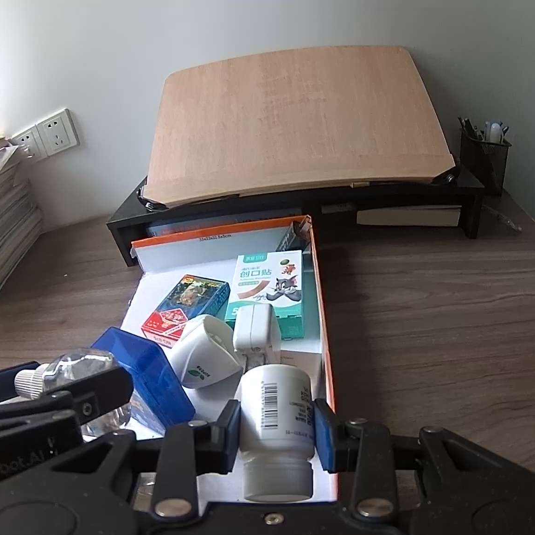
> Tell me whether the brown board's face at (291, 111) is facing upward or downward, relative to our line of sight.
Up.
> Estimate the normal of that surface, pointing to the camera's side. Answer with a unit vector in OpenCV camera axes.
(-0.18, -0.29, -0.94)
